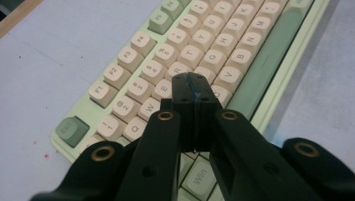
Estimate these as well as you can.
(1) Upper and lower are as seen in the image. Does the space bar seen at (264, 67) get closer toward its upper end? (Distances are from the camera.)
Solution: no
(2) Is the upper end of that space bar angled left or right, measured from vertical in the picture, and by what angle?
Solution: 29 deg right
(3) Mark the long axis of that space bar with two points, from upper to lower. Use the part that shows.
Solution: (295, 11) and (238, 113)
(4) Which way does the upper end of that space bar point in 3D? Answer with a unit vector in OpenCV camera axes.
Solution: [0.54, -0.80, 0.25]
